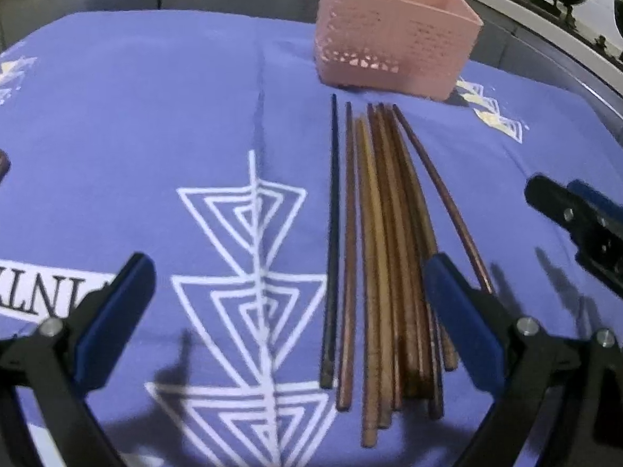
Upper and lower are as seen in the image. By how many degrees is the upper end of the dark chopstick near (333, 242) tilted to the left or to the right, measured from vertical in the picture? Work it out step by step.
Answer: Ends: upper (334, 94); lower (326, 388)
Result: 2° to the right
